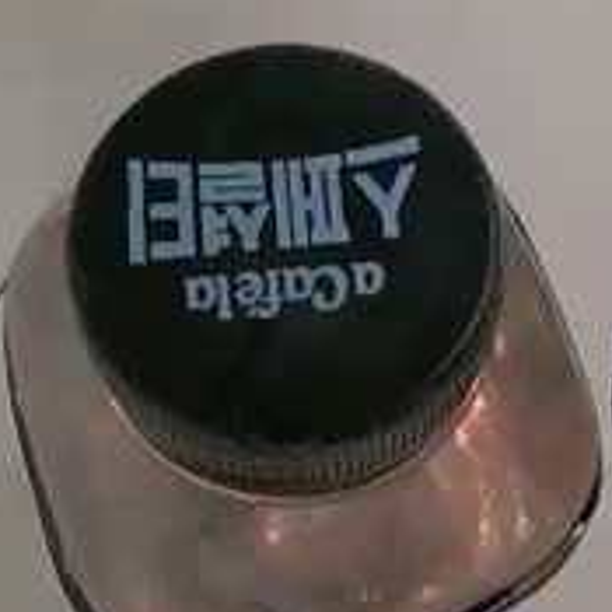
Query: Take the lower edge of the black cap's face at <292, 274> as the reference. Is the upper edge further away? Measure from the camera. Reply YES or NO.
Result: YES
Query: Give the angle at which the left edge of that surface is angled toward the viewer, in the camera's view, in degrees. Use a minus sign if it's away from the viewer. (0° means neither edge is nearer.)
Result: 0
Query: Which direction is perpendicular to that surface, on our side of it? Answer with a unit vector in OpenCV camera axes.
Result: [0.00, -0.28, -0.96]
